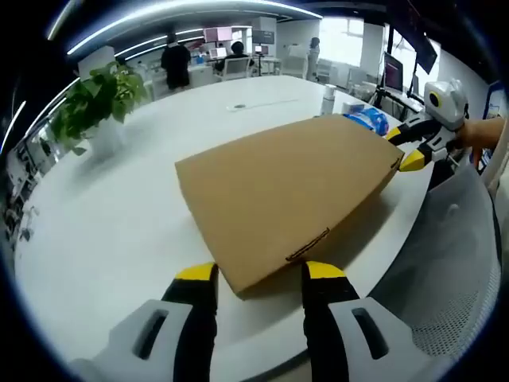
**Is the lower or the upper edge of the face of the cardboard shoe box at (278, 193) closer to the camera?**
lower

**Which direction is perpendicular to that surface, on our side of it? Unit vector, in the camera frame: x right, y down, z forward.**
[-0.04, -0.68, -0.74]

